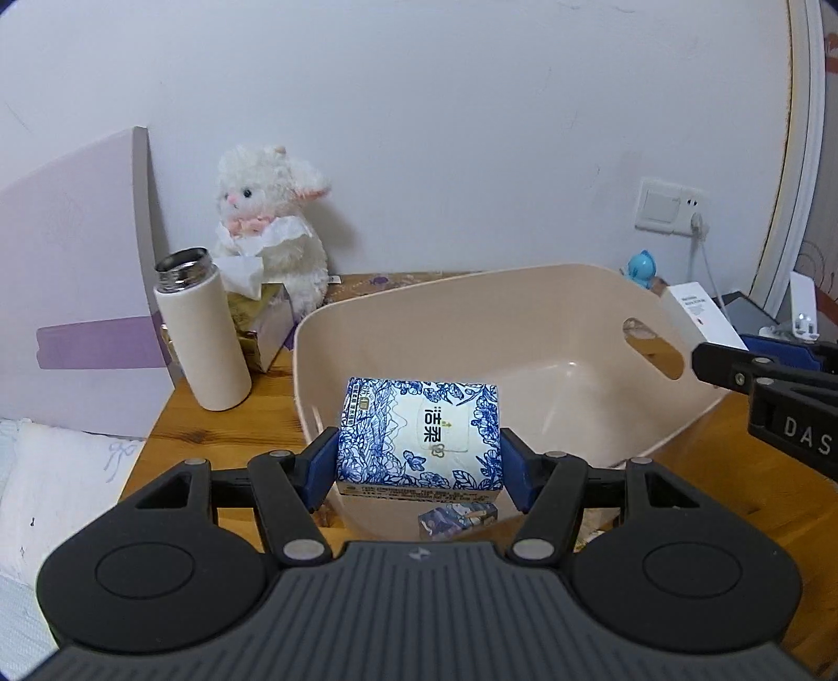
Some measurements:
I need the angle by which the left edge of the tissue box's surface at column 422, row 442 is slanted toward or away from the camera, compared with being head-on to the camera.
Toward by 2 degrees

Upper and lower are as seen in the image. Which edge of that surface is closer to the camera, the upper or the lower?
Lower

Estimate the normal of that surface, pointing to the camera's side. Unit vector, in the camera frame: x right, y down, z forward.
[0.03, -0.59, -0.81]

